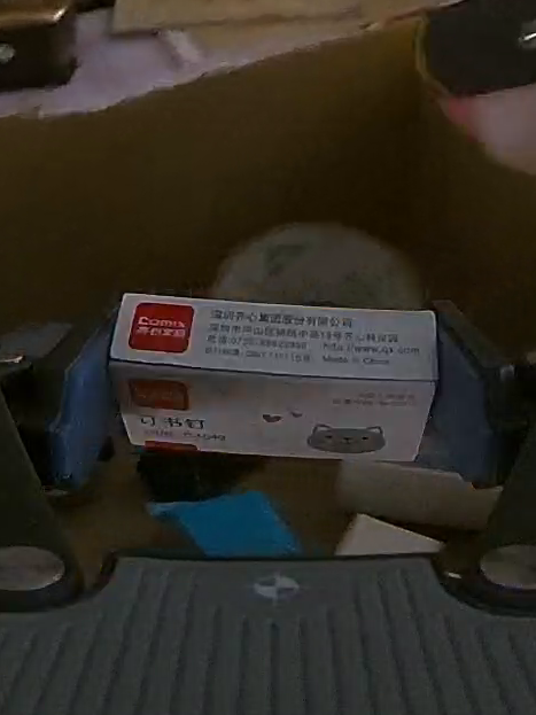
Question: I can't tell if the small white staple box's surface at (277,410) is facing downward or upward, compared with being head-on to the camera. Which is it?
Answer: down

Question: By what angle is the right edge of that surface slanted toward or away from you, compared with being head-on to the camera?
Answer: 6° toward

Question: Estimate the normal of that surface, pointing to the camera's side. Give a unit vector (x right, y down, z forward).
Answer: (-0.07, 0.74, -0.67)

